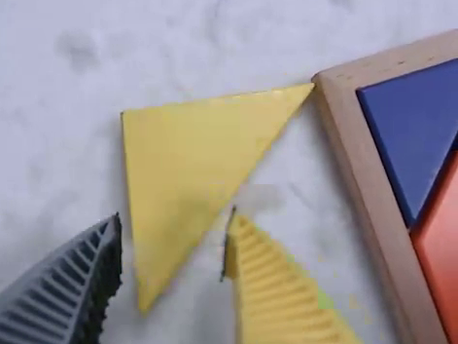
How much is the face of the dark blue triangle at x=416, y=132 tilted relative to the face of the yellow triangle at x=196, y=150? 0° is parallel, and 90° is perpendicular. 4 deg
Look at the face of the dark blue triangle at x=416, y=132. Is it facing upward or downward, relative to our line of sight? Upward
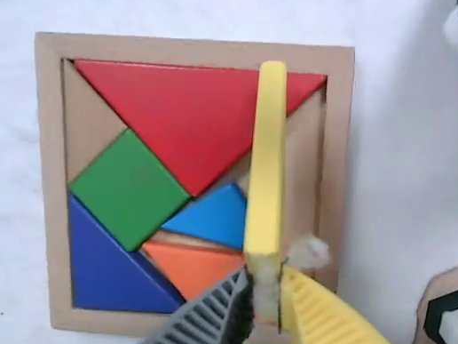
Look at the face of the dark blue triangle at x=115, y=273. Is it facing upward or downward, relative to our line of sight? Downward
